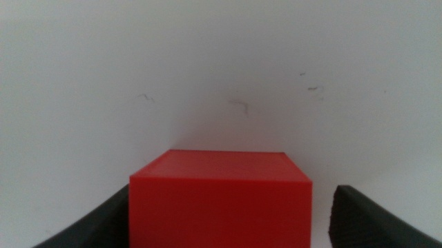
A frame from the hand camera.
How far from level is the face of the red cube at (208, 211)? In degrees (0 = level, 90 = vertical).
1 degree
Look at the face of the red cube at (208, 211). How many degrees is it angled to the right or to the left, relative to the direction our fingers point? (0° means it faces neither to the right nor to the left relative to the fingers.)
To the right by 1 degree
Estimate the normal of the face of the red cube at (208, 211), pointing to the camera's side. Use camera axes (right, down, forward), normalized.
(0.01, 0.06, -1.00)
